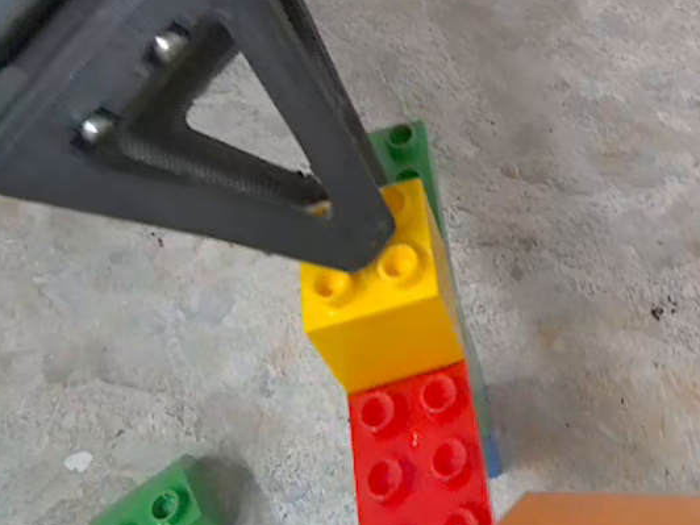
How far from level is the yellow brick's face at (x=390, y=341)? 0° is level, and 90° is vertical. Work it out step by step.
Normal (right, down, forward): x=0.11, y=0.85, z=-0.51
Up: x=-0.24, y=-0.48, z=-0.84
Result: 90°

